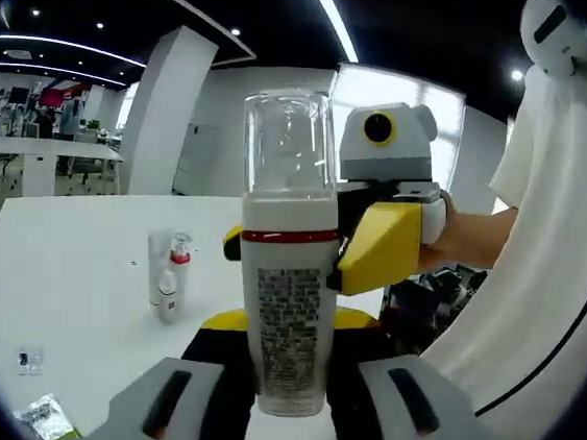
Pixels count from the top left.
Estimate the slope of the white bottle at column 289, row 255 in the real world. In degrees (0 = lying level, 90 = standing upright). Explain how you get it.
Ends: lower column 290, row 416; upper column 286, row 90
Axis, upper to lower (right, down, forward): (0.01, 1.00, 0.04)
Up: (0.30, -0.93, -0.22)
Result: 69 deg
